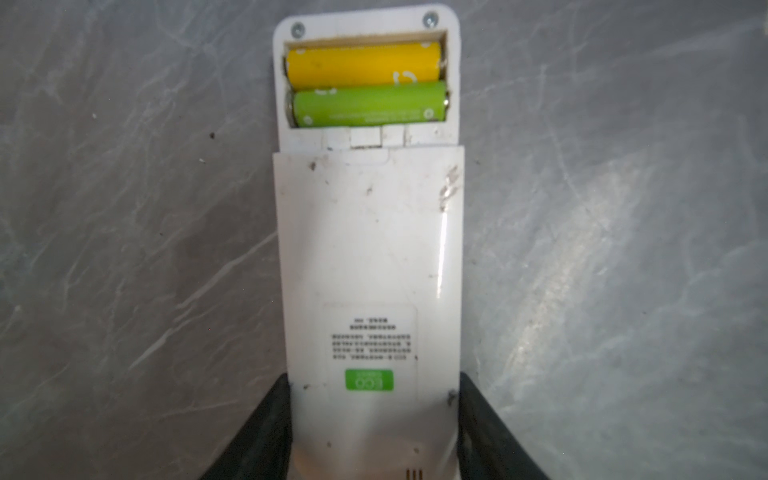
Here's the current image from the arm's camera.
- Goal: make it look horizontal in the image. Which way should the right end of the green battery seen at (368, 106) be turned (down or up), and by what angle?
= turn it down by 4 degrees
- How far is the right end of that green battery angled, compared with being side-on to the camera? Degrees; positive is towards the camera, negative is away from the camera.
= 7
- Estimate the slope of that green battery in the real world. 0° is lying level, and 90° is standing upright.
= 4 degrees
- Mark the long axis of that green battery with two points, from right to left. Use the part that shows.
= (447, 101) and (288, 111)
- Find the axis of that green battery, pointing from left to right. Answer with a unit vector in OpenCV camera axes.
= [1.00, -0.01, -0.08]
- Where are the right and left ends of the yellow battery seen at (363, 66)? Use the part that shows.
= (441, 63) and (285, 69)
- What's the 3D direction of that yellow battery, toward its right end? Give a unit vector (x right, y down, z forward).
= [1.00, 0.02, -0.07]
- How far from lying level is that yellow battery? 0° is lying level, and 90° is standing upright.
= 4 degrees
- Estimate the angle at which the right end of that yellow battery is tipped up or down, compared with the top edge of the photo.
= up by 2 degrees
